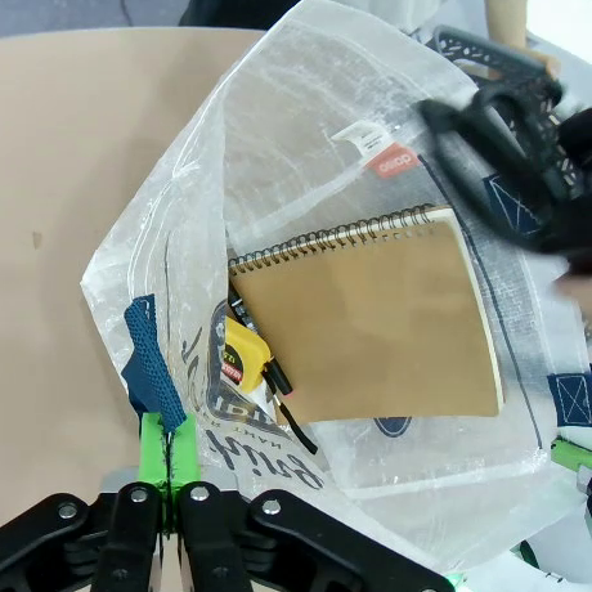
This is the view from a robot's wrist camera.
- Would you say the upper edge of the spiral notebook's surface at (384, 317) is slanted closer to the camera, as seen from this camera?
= yes
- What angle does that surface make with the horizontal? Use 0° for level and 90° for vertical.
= 66 degrees
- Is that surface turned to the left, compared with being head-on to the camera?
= yes
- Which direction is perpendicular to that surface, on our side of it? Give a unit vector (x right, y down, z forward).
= (-0.50, 0.46, -0.73)
